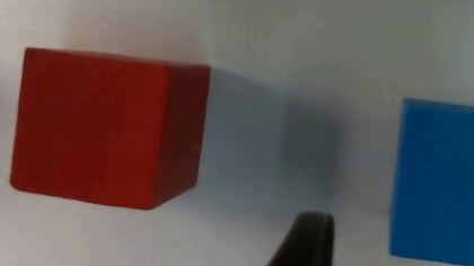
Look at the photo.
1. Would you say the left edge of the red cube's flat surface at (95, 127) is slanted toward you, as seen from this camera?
no
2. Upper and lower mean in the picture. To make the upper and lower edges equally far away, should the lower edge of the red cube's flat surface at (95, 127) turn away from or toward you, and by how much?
turn it toward me by 4 degrees
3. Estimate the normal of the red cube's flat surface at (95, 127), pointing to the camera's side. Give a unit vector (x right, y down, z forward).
x=-0.25, y=0.07, z=-0.97
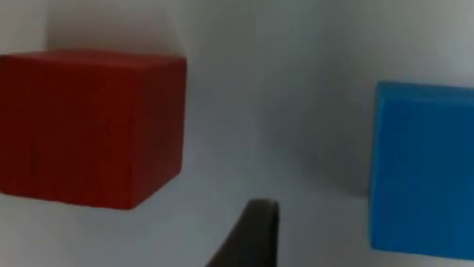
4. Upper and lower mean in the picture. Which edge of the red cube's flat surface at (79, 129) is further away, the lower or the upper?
lower
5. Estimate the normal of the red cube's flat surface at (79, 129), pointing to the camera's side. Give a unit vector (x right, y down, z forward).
x=-0.24, y=0.16, z=-0.96
